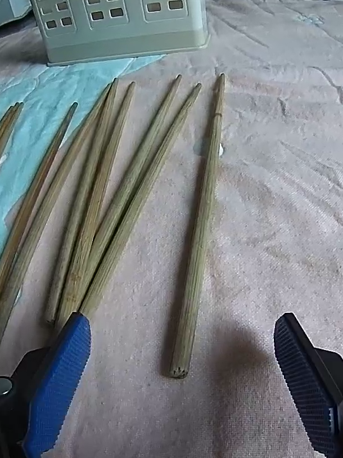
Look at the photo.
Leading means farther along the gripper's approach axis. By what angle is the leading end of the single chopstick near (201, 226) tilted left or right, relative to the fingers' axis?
right by 11°
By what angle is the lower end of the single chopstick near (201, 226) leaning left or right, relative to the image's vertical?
left by 8°
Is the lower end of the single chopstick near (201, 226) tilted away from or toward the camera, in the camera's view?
toward
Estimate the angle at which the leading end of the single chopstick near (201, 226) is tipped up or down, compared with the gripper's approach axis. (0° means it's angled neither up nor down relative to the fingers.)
up by 36°
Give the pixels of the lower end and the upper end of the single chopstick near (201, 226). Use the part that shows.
(178, 378) and (222, 73)
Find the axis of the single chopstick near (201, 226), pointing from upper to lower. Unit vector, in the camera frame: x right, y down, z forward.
[-0.17, 0.76, -0.62]
